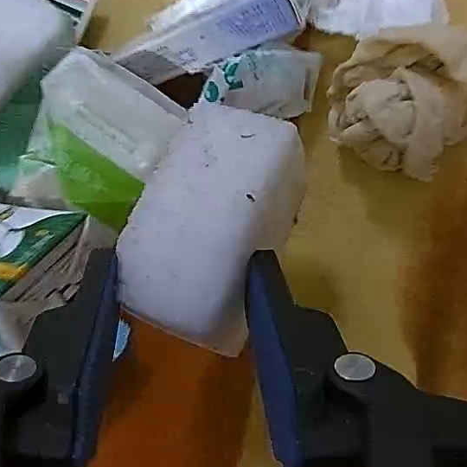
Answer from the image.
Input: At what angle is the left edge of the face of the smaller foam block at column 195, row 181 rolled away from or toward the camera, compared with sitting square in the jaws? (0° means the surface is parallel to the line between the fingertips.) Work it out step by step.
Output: Normal (right, down, forward): [-0.10, -0.42, -0.90]
Line between the fingertips: [0.99, -0.01, 0.12]
Result: Away from the camera by 12°.
